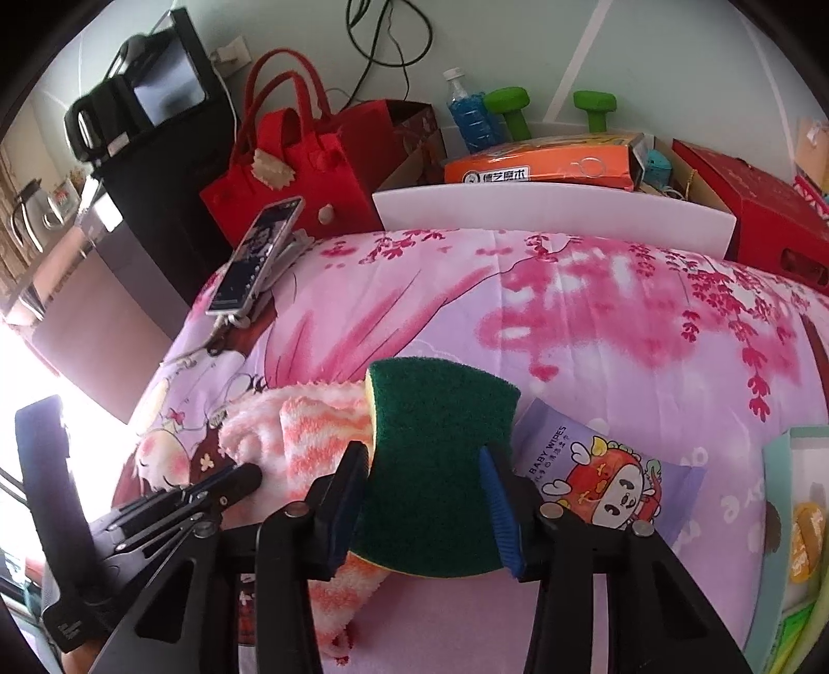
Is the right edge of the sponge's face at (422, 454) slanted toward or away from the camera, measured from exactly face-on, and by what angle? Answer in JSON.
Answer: {"direction": "away", "degrees": 4}
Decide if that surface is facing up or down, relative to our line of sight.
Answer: up
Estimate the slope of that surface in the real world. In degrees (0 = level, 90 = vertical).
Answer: 21°
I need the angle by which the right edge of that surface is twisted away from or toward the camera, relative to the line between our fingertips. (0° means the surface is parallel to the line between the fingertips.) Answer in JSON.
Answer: {"direction": "away", "degrees": 3}
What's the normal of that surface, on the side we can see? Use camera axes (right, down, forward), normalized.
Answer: (0.04, -0.81, -0.58)
